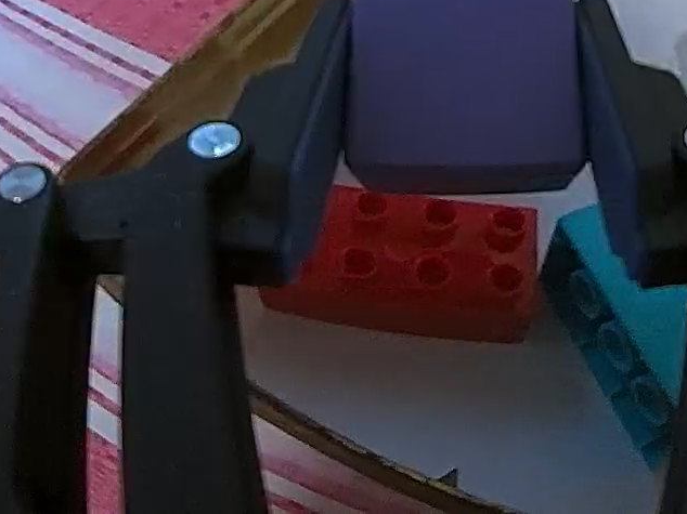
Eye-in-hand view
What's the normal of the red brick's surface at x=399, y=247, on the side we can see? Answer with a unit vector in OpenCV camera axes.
(-0.08, -0.37, -0.93)

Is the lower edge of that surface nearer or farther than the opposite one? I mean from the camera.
nearer

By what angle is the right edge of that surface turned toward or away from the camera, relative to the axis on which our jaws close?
away from the camera by 3 degrees

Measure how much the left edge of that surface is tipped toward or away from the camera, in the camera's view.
away from the camera by 1 degree

